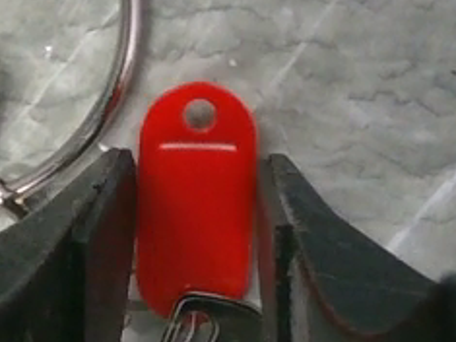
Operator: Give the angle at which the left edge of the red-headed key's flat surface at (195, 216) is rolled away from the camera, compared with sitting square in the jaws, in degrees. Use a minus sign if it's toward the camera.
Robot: 3
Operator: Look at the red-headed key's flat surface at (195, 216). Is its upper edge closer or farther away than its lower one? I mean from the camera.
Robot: Closer
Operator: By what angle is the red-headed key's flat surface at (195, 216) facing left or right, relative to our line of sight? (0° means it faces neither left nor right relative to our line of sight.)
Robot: Left by 5 deg
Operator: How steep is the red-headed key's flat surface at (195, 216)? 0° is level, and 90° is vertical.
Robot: 5 deg
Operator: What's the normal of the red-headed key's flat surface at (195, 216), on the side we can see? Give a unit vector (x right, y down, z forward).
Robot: x=-0.04, y=0.22, z=-0.98
